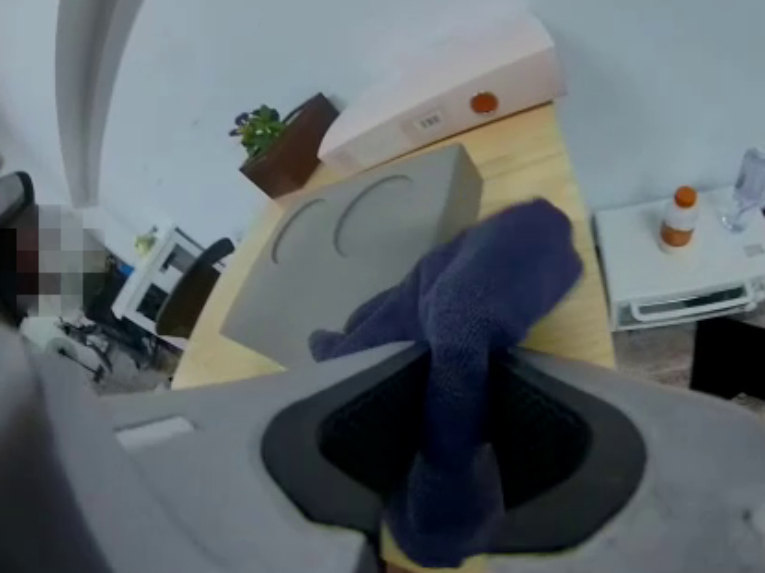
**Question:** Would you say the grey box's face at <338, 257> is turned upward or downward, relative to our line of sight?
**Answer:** up

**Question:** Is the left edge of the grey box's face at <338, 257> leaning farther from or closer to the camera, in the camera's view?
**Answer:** farther

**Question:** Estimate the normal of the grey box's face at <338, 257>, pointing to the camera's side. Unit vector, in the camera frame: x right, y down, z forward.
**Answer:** x=-0.62, y=-0.44, z=-0.65

